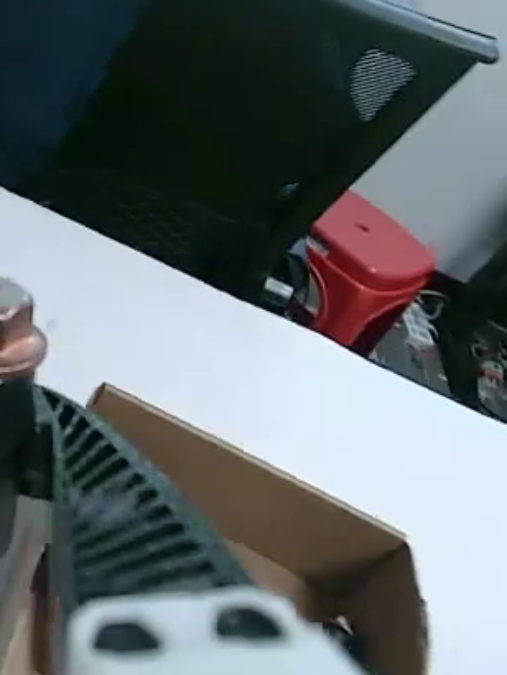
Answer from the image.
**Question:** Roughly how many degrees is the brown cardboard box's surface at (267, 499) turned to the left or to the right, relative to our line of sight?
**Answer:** To the left by 2 degrees

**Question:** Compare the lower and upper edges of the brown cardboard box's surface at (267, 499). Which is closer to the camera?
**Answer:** The upper edge

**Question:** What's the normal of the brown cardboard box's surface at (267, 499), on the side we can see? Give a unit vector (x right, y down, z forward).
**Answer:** [-0.01, 0.55, -0.84]

